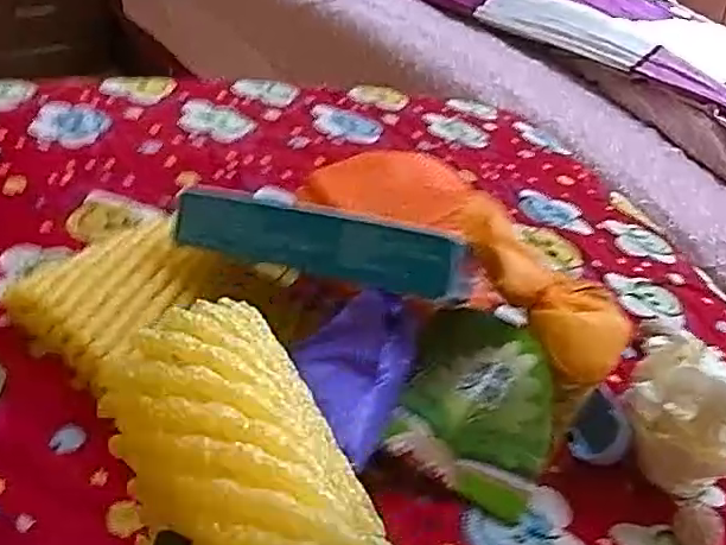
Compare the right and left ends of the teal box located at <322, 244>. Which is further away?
the left end
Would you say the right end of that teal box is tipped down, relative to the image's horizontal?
yes
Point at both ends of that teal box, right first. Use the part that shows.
<468, 280> and <175, 213>
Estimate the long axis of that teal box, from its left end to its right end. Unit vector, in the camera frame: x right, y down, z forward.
(0.93, 0.22, -0.29)
